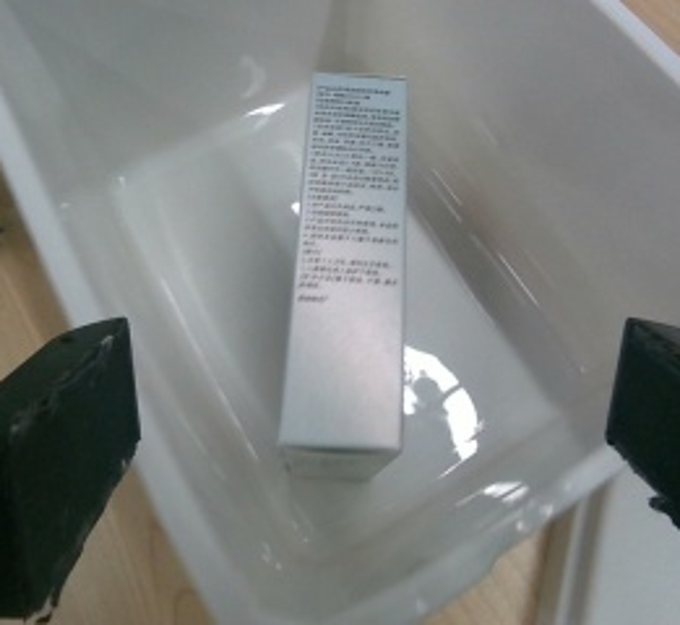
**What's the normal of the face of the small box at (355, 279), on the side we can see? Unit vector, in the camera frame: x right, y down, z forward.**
[0.03, -0.33, -0.94]

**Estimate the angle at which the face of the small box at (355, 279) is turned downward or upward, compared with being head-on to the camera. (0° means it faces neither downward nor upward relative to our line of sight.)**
Upward by 22°

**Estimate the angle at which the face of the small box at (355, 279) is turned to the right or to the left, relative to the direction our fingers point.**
To the left by 1°

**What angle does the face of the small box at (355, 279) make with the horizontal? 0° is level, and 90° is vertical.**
2°

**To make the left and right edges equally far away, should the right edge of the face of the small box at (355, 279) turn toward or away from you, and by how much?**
Turn it toward me by 3°

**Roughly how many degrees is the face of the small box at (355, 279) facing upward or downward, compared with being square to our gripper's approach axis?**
Upward by 37°

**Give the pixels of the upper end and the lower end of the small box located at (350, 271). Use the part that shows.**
(360, 74) and (340, 459)

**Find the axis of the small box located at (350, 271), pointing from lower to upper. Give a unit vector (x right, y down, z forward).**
[0.05, -0.94, 0.33]

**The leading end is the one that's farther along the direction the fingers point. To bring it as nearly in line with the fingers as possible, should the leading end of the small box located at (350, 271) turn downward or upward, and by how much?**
Turn it downward by 53°

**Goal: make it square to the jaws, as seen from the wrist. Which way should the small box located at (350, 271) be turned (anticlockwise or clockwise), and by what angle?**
Turn it anticlockwise by 4°

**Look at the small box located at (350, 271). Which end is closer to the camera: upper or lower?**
The lower end

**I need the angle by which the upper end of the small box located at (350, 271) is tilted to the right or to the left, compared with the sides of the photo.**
To the right by 3°

